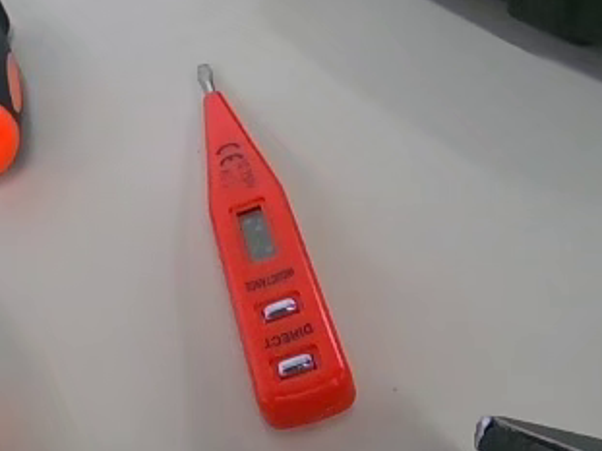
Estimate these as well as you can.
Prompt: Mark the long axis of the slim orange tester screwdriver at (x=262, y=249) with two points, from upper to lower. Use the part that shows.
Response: (x=207, y=64) and (x=312, y=423)

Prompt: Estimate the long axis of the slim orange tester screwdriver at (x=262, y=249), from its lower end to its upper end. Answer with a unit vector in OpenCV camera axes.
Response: (-0.24, -0.66, 0.71)

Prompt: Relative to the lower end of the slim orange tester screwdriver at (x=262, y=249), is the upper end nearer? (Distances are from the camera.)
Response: nope

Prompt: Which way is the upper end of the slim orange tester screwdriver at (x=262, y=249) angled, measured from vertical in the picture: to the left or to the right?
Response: left

